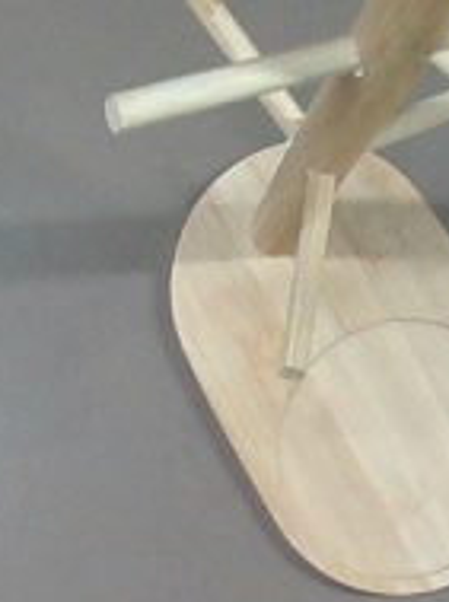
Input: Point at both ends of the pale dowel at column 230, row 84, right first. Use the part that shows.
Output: column 358, row 51 and column 106, row 116
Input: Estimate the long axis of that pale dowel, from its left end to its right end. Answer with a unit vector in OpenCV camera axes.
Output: (0.83, -0.24, 0.50)
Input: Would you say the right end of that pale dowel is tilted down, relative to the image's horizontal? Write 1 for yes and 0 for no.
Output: 0
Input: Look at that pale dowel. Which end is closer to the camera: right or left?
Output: left
